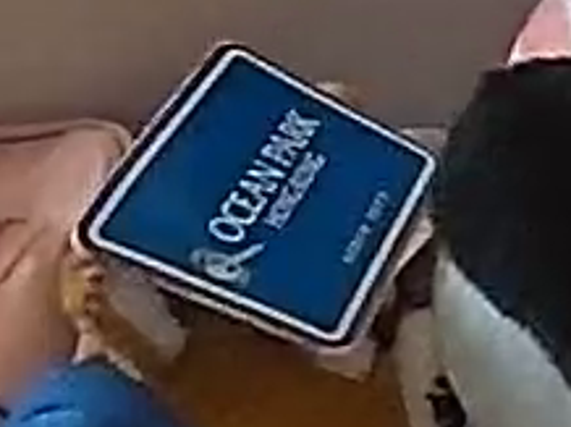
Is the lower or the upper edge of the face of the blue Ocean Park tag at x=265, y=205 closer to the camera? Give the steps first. Normal (right, down, forward): [0.38, -0.75, -0.54]
Result: lower
